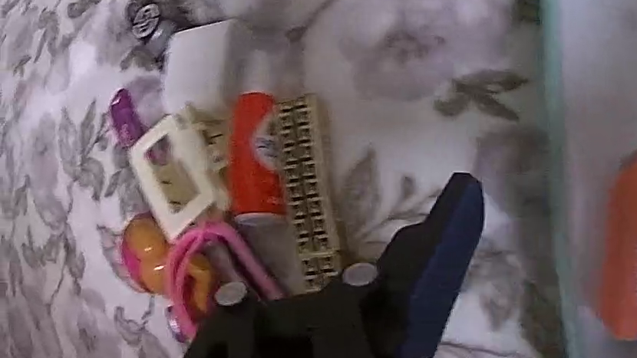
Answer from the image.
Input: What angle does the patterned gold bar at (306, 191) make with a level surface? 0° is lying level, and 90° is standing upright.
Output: 0 degrees
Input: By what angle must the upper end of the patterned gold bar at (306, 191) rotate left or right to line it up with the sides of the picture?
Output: turn it right by 11 degrees
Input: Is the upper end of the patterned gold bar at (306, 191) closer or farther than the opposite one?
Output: farther
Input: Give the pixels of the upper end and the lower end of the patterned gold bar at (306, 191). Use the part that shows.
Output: (292, 95) and (329, 286)
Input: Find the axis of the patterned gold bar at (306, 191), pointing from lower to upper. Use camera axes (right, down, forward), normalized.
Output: (-0.16, -0.96, 0.22)
